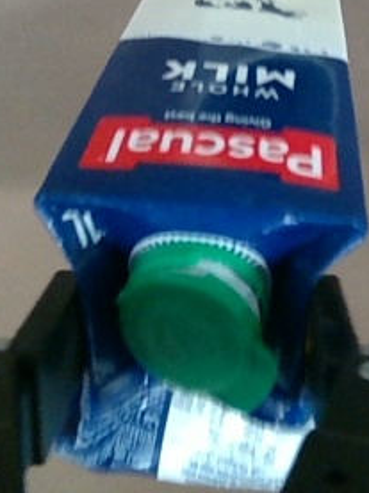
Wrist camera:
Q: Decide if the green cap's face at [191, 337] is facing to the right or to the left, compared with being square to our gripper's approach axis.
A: to the left
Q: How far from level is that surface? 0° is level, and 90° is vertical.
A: 12°
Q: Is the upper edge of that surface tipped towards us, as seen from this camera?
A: yes
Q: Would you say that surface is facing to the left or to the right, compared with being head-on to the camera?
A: to the left
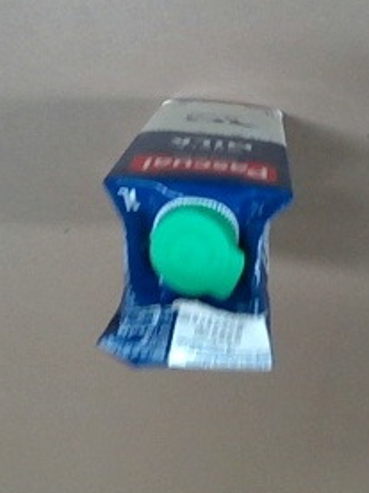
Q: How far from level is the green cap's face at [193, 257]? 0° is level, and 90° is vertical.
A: 6°
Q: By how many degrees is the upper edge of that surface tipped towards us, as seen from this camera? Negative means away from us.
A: 20
